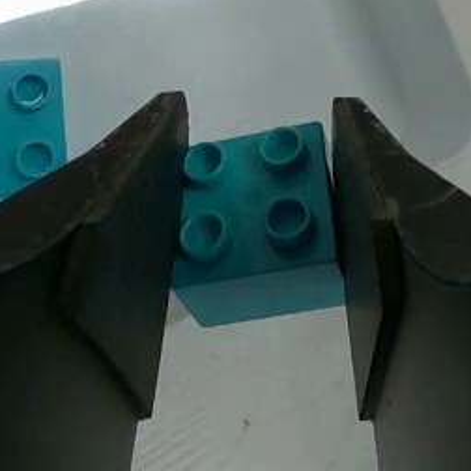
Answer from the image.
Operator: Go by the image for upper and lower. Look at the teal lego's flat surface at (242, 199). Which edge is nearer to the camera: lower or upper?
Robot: The lower edge
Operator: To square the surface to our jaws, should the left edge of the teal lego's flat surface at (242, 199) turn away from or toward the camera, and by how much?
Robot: Turn it 7 degrees toward the camera
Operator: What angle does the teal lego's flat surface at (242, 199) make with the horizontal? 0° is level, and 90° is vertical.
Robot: 43 degrees
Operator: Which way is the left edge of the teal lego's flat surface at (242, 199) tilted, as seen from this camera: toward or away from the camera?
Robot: Away from the camera
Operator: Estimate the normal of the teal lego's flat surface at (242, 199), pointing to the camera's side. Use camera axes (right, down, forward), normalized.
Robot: (-0.21, -0.37, -0.91)
